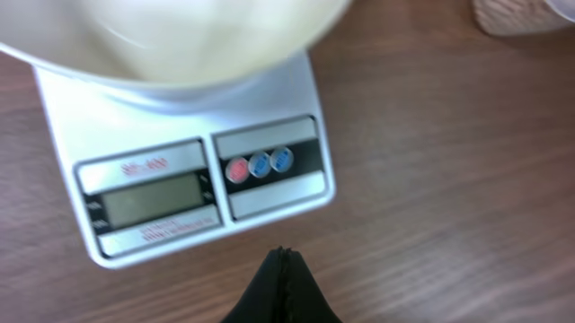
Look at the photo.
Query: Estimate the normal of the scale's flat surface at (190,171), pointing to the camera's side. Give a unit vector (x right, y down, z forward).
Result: (0.31, 0.06, -0.95)
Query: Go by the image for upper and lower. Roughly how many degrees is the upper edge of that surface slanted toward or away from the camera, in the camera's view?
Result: 5 deg toward.
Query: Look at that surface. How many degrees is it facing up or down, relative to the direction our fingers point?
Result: 23 deg up.
